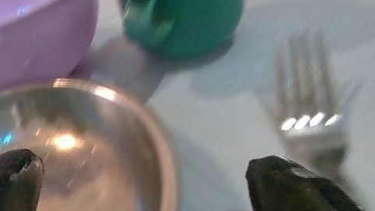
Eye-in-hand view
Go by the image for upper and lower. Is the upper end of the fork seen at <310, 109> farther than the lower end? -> yes
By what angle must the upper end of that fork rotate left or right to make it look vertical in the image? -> turn it 9° right
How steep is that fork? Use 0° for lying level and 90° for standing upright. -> 0°
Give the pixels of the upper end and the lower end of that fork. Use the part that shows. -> <298, 33> and <321, 183>
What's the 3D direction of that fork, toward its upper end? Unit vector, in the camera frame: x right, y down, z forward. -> x=0.14, y=-0.62, z=0.77
